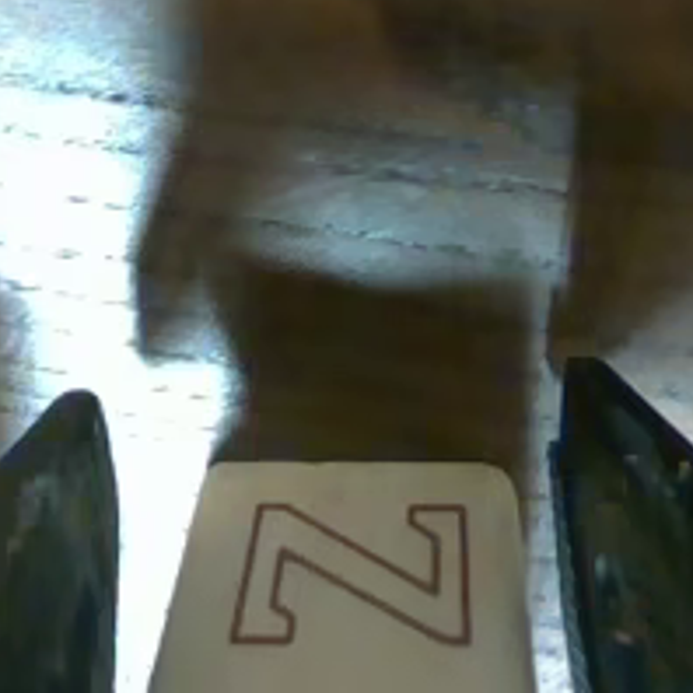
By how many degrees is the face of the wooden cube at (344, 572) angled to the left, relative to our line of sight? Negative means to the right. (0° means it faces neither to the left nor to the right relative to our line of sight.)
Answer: 2
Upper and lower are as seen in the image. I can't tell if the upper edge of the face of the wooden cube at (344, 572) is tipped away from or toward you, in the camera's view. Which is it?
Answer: Away
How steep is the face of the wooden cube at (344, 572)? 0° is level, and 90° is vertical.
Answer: 89°
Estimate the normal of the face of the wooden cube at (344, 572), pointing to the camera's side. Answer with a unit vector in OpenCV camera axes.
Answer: (-0.03, -0.84, -0.55)
